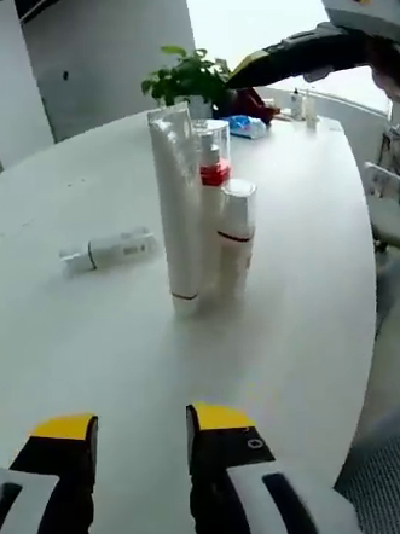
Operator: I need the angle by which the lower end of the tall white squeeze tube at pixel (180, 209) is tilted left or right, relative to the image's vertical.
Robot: 5° right
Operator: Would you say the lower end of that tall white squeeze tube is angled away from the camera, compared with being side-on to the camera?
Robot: Yes
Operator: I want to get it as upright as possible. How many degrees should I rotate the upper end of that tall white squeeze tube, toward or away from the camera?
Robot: Turn it 1° toward the camera
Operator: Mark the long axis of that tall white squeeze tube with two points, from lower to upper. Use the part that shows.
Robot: (187, 316) and (167, 104)
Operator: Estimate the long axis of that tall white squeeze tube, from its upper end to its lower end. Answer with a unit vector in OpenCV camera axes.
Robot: [0.00, 0.75, 0.66]
